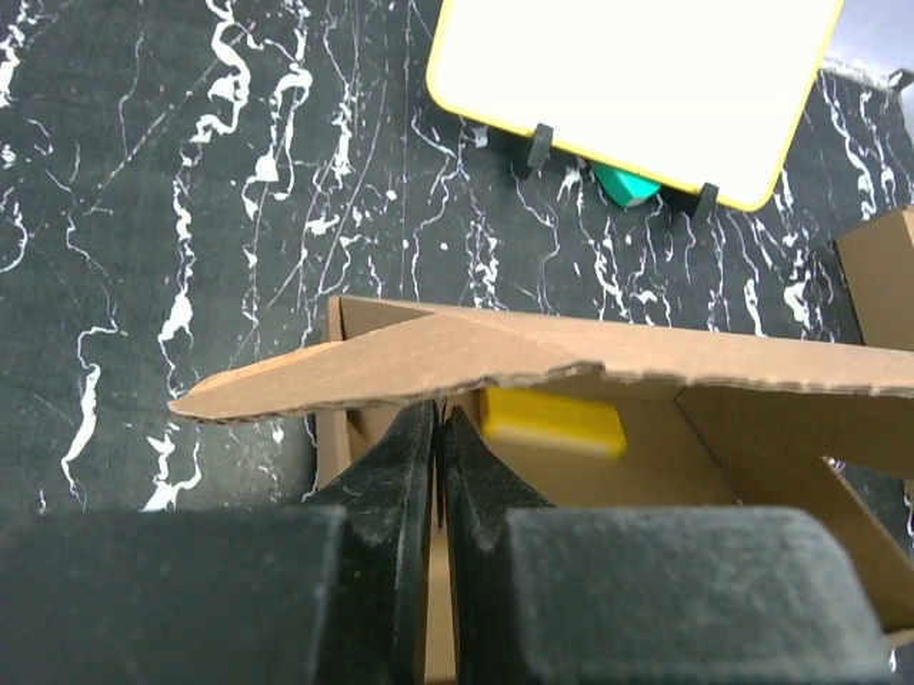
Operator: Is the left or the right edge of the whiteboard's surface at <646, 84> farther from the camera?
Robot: right
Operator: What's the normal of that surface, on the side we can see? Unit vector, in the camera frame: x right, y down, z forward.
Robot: x=0.26, y=0.27, z=-0.93
